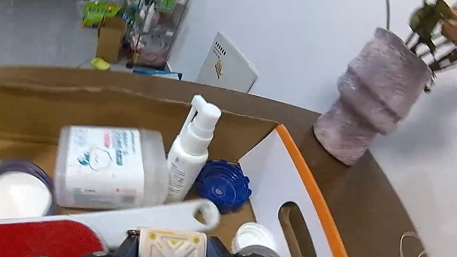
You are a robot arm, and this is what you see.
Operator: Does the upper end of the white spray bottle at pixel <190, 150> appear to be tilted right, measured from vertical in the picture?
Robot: Yes
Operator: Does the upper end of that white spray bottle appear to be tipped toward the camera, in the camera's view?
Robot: Yes
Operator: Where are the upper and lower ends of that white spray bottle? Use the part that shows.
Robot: <208, 98> and <172, 202>
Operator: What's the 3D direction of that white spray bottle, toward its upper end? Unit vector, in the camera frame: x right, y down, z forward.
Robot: x=0.35, y=-0.88, z=-0.32
